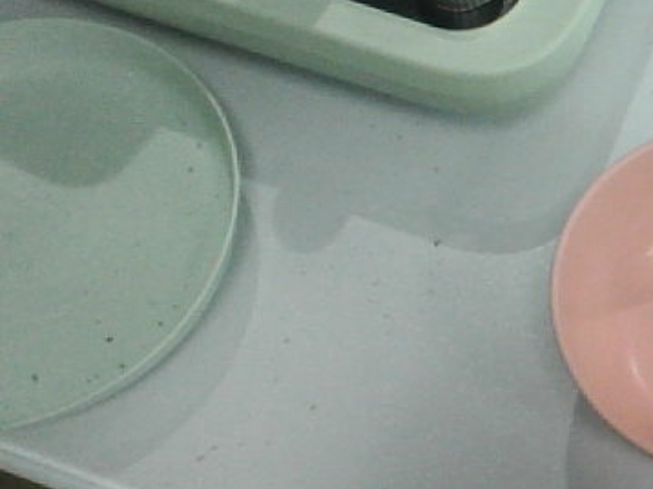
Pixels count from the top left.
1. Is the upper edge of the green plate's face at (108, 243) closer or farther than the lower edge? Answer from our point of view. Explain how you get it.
Normal (right, down, forward): x=-0.25, y=-0.46, z=-0.85
Result: Farther.
